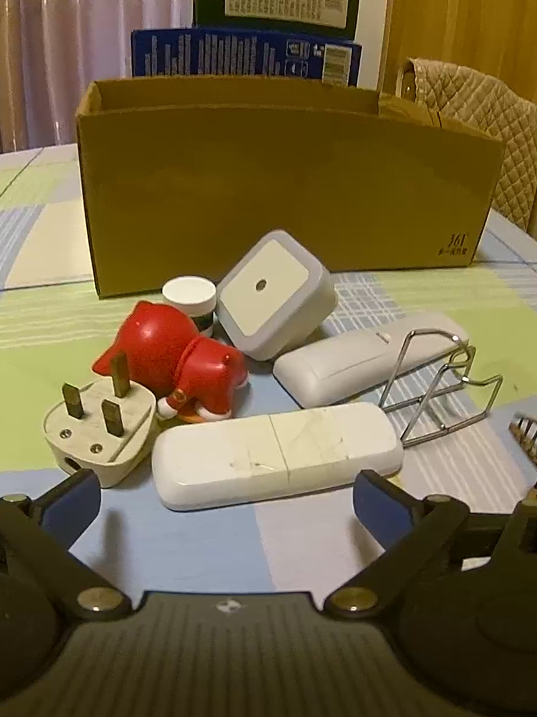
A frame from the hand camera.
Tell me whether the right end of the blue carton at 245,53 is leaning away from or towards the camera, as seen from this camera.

Away from the camera.

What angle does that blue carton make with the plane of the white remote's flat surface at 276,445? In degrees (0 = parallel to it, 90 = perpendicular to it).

0°.

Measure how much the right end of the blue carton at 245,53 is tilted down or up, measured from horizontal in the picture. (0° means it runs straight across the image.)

2° down.

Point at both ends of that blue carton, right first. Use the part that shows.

359,64 and 131,56

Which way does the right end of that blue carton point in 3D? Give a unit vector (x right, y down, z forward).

(0.97, -0.09, 0.23)

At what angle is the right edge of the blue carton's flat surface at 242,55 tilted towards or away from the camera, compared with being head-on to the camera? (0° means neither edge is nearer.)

11° away from the camera.

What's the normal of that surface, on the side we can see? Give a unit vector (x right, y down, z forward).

(0.23, 0.66, -0.71)

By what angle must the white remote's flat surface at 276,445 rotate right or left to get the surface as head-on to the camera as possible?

Turn it 9° left.

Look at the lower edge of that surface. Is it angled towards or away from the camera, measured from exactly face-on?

Towards the camera.

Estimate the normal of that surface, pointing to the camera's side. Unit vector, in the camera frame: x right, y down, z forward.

(0.10, -0.72, -0.69)

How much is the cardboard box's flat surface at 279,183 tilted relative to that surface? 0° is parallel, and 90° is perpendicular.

89°.

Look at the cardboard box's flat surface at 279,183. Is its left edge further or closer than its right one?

Closer.

